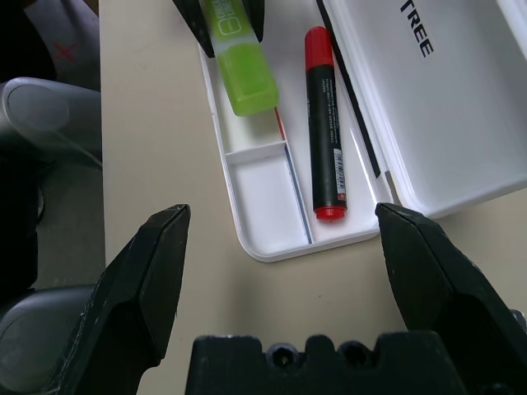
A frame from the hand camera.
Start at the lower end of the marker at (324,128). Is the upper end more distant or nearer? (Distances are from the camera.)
more distant
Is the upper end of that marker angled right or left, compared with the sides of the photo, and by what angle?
4° left
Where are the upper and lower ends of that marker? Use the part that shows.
(317,27) and (330,221)
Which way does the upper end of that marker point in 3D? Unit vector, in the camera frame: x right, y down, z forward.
(-0.01, -0.97, 0.25)
